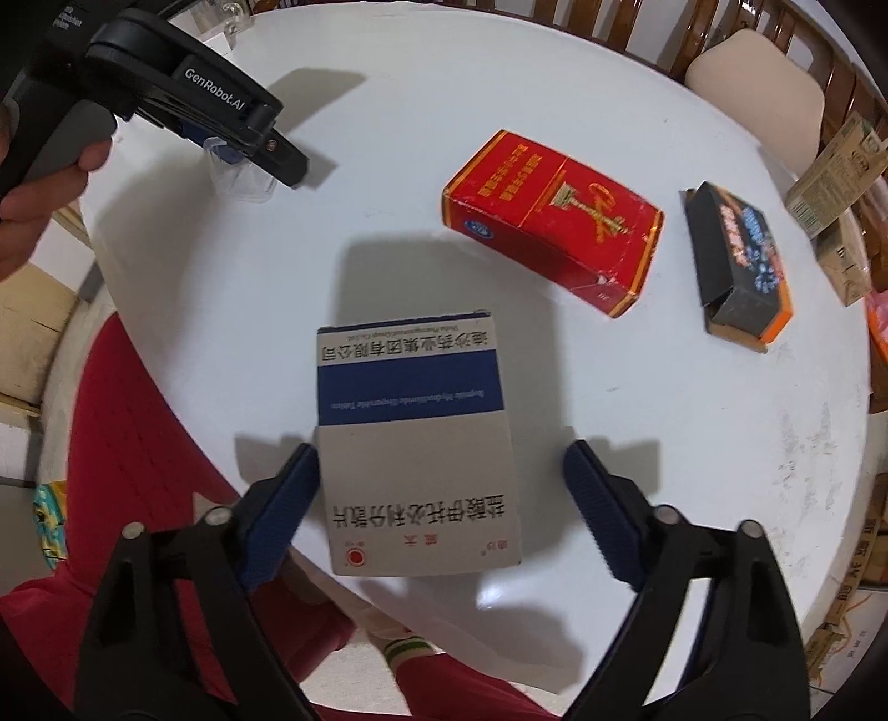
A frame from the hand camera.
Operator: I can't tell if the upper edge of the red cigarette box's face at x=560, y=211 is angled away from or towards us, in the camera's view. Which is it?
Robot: away from us
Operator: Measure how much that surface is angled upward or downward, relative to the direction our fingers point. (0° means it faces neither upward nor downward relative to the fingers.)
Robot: upward by 29 deg
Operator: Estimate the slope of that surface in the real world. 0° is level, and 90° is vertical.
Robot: 2 deg
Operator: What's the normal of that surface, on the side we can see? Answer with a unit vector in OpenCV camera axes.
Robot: [-0.05, -0.24, -0.97]
